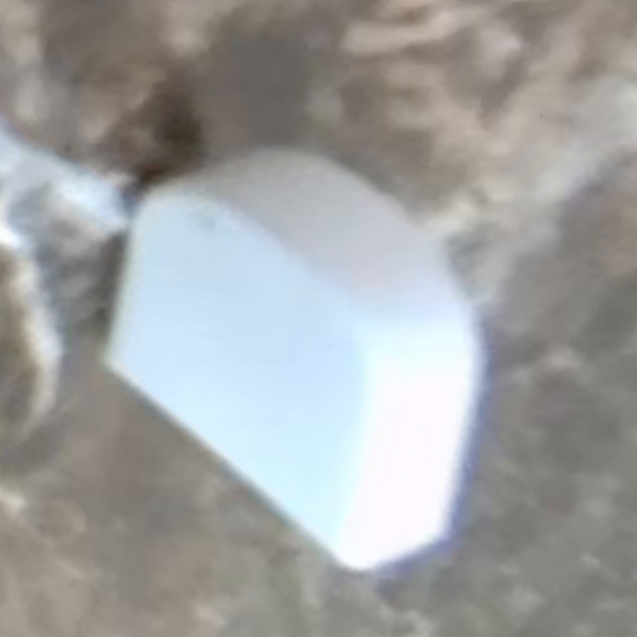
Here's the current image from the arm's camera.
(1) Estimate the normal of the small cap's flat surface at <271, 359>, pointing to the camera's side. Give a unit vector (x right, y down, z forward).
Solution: [-0.68, 0.42, -0.60]
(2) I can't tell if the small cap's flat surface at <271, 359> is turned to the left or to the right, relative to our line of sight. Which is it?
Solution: Left.
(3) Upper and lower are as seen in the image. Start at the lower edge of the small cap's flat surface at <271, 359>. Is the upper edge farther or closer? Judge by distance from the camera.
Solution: Closer.
